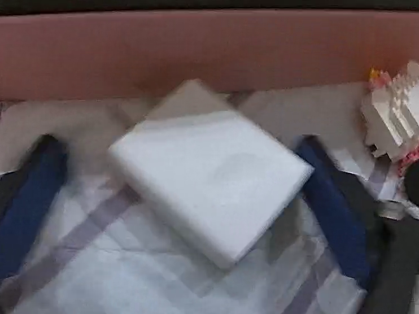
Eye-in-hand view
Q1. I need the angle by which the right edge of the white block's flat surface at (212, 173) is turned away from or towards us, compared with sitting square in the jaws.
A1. away from us by 3°

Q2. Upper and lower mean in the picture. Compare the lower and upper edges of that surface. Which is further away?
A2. the upper edge

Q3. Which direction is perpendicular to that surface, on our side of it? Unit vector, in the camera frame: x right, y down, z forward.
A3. (0.14, -0.39, -0.91)

